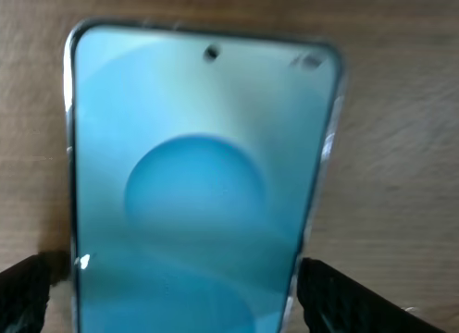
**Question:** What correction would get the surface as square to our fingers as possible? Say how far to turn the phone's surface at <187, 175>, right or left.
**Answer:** Turn it left by 4 degrees.

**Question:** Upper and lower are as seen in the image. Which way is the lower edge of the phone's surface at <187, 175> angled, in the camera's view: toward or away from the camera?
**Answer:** Away.

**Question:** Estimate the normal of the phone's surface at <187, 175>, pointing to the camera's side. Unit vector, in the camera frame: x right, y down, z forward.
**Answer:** (0.23, 0.25, -0.94)

